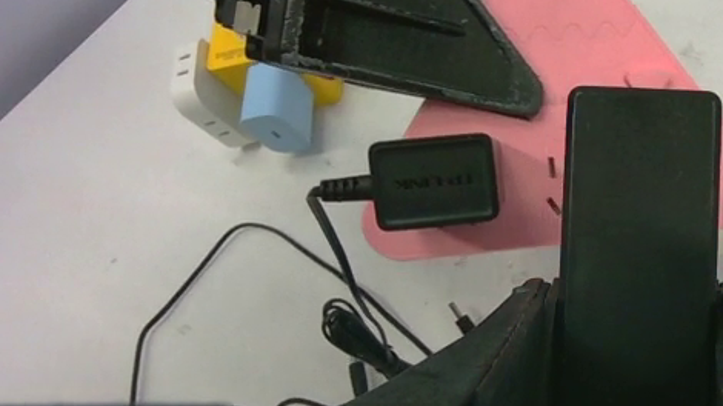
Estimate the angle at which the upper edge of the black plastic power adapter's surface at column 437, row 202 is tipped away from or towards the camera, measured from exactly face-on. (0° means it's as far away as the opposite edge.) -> 0 degrees
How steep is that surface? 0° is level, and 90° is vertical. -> 35 degrees
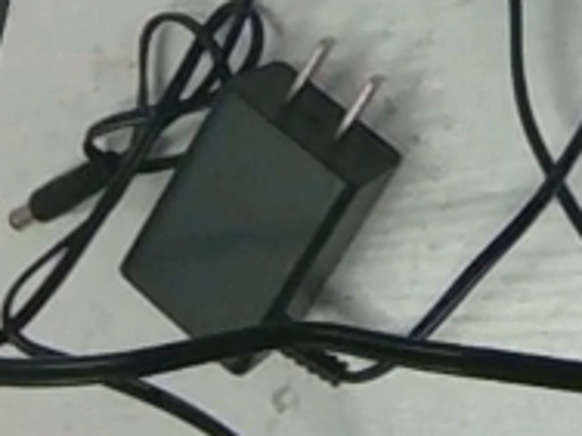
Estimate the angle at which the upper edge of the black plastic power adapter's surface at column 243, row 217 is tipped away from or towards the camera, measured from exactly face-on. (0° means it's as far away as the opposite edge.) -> Towards by 17 degrees
